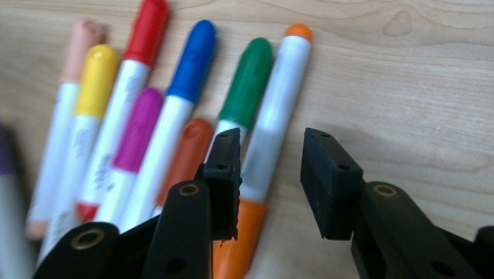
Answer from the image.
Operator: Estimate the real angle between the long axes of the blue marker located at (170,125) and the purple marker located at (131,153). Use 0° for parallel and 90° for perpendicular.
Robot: 3 degrees.
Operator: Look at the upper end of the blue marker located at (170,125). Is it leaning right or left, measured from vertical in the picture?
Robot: Right.
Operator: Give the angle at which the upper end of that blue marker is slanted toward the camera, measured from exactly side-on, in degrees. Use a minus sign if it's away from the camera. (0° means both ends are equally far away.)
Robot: -5
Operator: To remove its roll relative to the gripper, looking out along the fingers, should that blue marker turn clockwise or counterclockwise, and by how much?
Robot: Turn it 21 degrees counterclockwise.
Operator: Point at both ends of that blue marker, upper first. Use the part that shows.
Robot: (211,22) and (128,233)
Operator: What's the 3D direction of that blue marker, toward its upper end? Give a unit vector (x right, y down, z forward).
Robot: [0.33, -0.94, 0.13]
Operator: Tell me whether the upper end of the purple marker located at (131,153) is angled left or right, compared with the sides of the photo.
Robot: Right.
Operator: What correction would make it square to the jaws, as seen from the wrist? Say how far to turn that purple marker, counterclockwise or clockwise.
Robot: Turn it 17 degrees counterclockwise.
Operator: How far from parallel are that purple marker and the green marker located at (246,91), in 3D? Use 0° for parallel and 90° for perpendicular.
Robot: 4 degrees.
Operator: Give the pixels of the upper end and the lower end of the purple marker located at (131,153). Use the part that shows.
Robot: (153,88) and (107,224)
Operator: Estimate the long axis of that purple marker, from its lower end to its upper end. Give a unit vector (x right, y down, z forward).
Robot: [0.27, -0.95, 0.13]
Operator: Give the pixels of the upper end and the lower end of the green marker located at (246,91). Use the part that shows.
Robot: (265,39) and (227,140)
